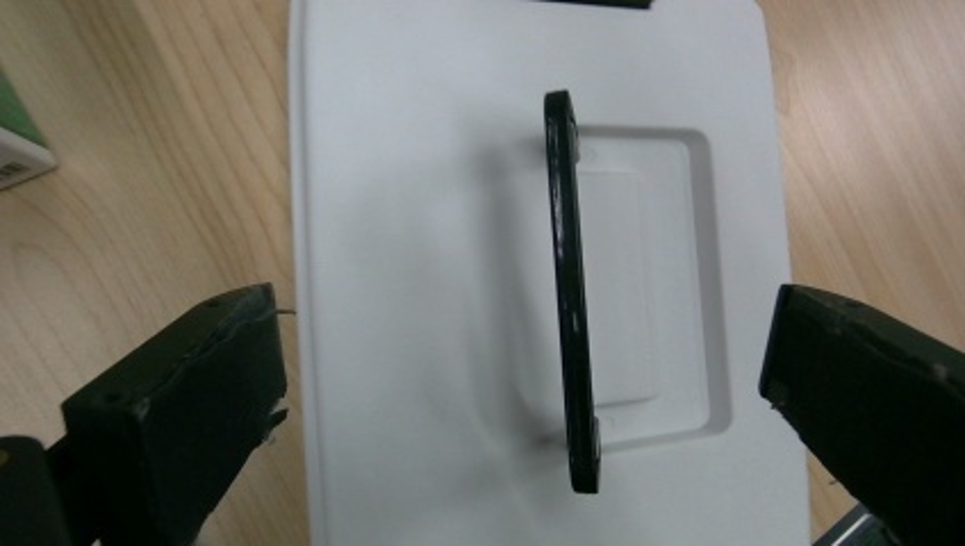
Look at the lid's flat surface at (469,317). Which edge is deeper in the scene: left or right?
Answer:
right
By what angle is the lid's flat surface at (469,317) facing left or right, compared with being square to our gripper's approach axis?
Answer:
15 degrees right
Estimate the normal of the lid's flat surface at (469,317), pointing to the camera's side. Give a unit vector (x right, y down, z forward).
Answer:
[0.25, -0.05, -0.97]
